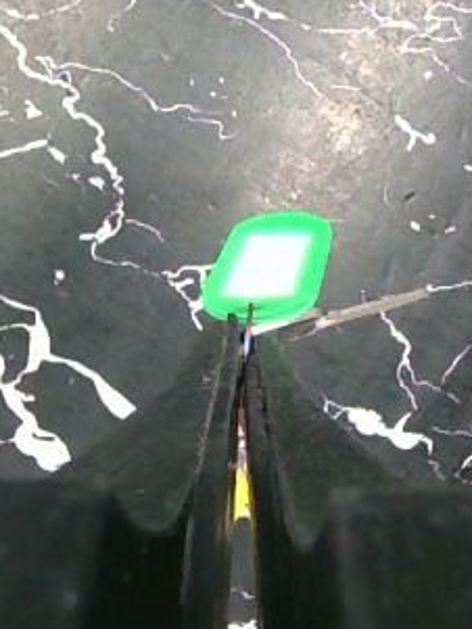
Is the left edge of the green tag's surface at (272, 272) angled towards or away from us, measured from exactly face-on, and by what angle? 0°.
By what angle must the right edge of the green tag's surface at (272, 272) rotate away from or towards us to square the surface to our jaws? Turn it away from us by 1°.
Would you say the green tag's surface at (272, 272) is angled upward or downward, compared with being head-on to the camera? Up.
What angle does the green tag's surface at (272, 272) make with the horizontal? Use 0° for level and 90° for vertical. 54°.
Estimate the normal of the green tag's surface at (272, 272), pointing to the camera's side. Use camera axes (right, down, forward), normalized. x=-0.03, y=-0.61, z=-0.79
